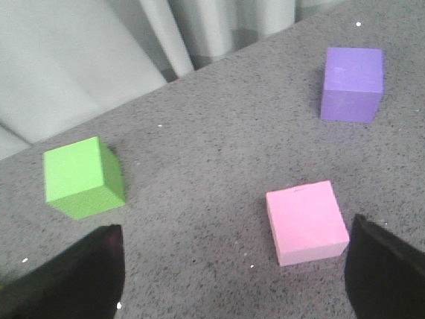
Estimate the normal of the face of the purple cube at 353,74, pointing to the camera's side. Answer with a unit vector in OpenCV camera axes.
(-0.16, -0.44, -0.89)
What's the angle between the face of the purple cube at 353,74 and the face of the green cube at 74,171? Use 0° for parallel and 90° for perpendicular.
1°.
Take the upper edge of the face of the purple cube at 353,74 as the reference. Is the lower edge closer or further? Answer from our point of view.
Closer.
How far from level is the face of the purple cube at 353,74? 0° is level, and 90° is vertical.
1°.
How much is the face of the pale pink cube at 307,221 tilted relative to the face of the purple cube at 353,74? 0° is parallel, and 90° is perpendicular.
1°.
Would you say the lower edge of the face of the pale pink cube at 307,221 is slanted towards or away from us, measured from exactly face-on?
Towards.
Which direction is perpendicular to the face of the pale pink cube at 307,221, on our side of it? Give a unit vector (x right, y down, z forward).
(-0.17, -0.45, -0.88)
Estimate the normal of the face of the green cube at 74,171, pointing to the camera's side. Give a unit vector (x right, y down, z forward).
(-0.15, -0.44, -0.89)
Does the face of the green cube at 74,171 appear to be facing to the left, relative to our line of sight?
Yes.
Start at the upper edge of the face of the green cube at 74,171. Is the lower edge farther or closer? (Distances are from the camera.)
Closer.
